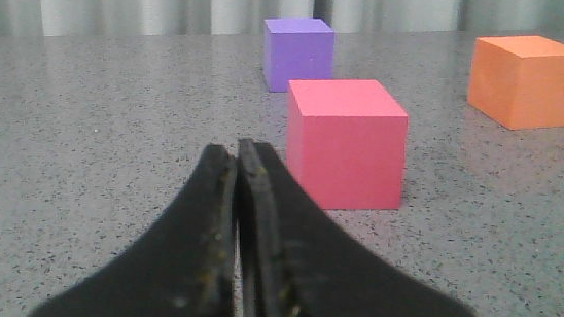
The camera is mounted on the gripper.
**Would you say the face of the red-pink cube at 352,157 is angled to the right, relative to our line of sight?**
Yep

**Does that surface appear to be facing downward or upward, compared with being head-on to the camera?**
Down

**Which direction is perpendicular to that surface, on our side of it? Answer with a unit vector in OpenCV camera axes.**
x=0.07, y=0.50, z=-0.86

